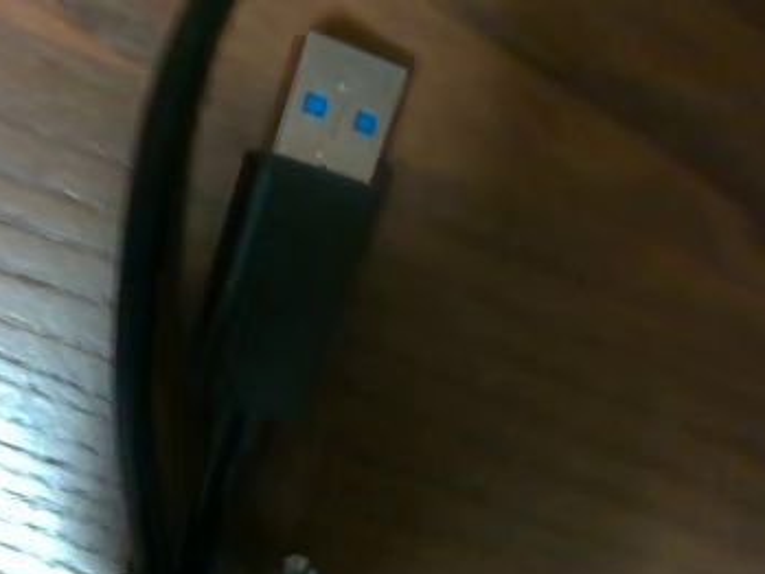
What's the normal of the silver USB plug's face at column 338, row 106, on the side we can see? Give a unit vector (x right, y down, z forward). (0.17, 0.13, -0.98)
